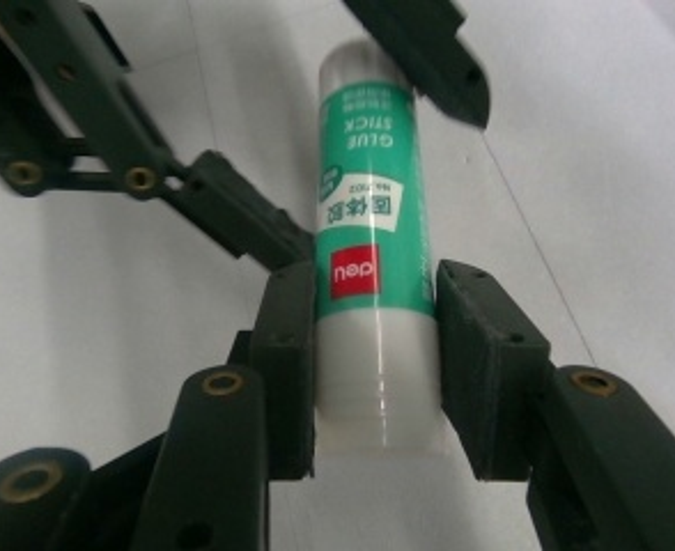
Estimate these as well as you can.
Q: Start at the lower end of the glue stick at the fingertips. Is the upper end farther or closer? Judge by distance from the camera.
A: farther
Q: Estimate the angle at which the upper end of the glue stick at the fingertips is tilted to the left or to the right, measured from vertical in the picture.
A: left by 2°
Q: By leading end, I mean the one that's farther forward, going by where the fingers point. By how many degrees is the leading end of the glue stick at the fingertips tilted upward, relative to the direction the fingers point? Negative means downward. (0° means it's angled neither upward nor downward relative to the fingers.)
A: 53
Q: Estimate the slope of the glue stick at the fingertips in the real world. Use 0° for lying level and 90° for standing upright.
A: 4°
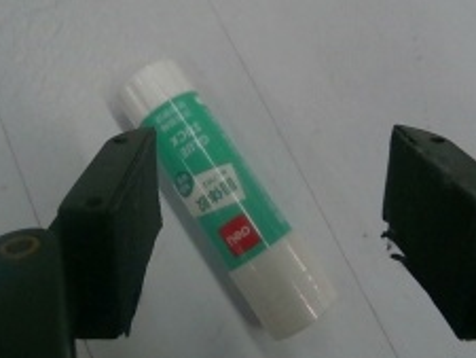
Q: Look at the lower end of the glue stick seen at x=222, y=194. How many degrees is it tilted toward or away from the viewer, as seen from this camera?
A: toward by 2°
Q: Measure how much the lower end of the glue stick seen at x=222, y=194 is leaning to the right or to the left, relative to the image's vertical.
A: right by 33°
